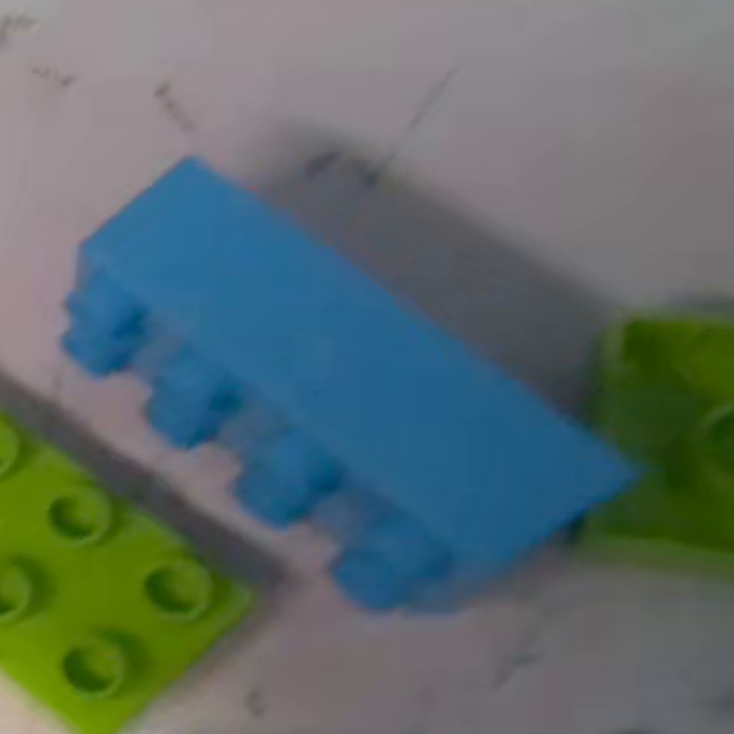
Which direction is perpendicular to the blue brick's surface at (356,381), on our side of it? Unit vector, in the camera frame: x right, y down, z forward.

[0.17, -0.34, -0.93]

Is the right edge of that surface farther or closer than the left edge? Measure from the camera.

farther

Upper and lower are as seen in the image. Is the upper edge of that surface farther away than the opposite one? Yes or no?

yes

